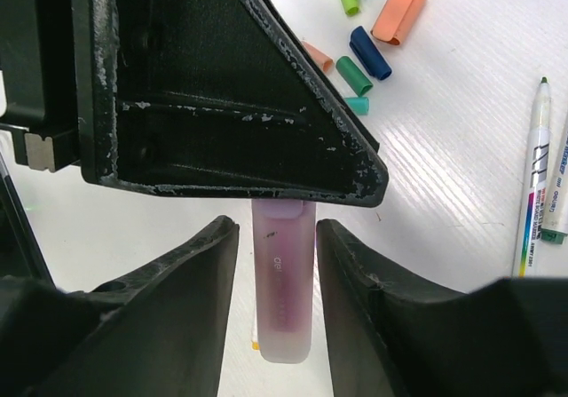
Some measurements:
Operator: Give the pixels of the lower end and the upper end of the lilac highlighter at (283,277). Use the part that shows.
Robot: (285,362) and (282,200)
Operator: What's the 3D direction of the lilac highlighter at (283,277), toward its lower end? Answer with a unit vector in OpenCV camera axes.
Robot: (0.02, 0.96, 0.28)
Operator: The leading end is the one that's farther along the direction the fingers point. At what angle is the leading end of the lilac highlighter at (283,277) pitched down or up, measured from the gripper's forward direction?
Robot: 54° up
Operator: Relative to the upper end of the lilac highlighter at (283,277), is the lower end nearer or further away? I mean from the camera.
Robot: Further away
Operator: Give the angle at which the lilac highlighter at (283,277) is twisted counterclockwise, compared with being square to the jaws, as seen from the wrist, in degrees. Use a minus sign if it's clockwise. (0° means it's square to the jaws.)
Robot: 2
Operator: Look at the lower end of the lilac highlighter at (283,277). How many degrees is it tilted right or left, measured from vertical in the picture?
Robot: 1° right
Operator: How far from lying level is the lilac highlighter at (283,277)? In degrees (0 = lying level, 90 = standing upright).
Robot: 19°
